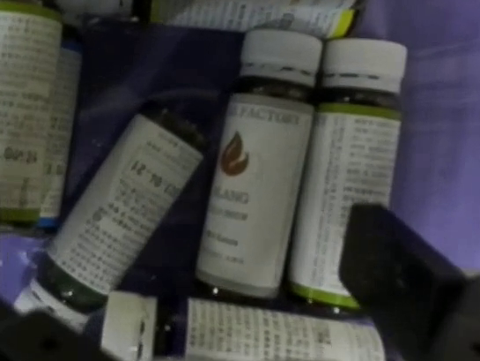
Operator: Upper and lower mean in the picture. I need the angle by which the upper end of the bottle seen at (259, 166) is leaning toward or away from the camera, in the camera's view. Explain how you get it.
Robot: Ends: upper (284, 30); lower (235, 301)
Axis, lower to upper (right, down, forward): (0.18, -0.98, 0.00)
Result: 1 degree away
